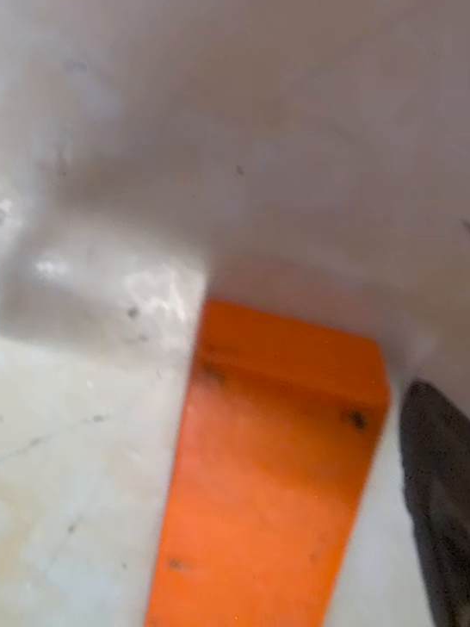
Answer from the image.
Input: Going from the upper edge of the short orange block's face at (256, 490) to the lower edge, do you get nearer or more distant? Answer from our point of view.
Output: More distant.
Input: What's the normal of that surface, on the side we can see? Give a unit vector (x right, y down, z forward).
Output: (-0.04, 0.57, -0.82)
